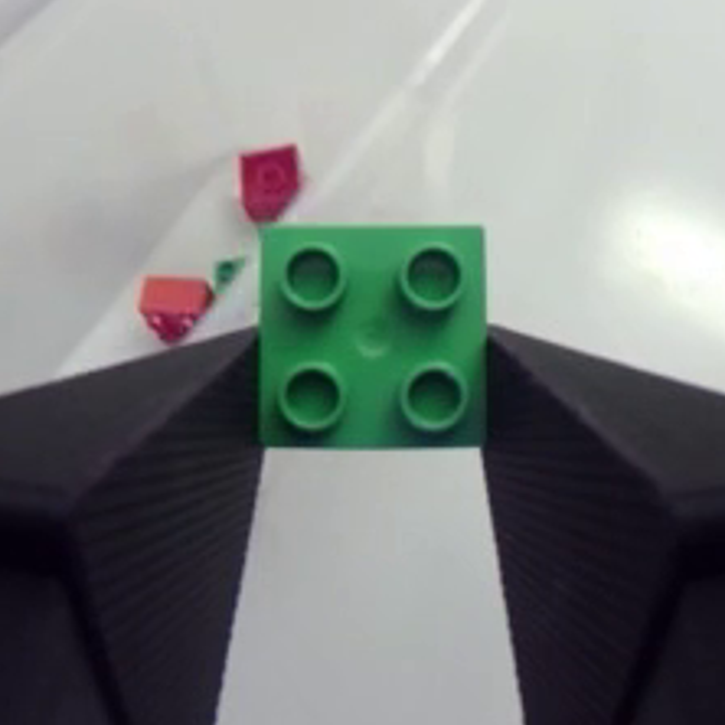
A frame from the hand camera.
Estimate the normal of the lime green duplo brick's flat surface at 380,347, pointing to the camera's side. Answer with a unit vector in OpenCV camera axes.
x=-0.02, y=0.07, z=-1.00
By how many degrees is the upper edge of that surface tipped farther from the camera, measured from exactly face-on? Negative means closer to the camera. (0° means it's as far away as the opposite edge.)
-3
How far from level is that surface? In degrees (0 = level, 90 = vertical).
24°.
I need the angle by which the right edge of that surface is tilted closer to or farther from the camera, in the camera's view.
0°.
